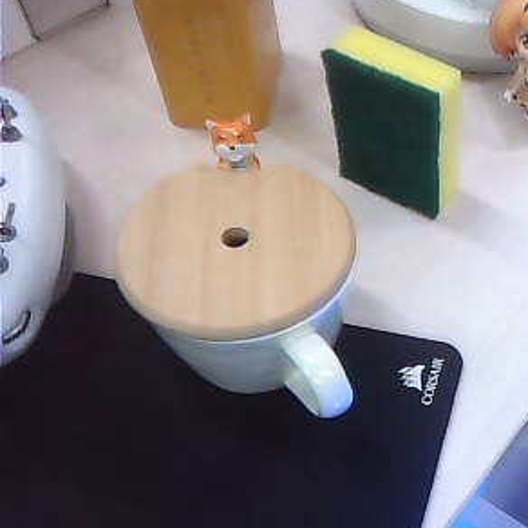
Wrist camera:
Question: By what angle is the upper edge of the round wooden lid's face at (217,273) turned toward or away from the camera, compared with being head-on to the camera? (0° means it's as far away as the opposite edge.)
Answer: 36 deg away

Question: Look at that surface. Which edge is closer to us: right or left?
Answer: Right

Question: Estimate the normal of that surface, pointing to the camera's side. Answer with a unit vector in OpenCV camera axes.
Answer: x=-0.14, y=-0.59, z=-0.80

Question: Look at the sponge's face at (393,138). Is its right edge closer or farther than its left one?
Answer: Closer

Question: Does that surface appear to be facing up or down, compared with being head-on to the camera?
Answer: Down

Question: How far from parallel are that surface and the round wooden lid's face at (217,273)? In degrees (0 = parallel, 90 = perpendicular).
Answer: 89 deg

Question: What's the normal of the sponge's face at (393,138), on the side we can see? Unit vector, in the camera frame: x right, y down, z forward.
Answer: x=-0.56, y=0.70, z=-0.44

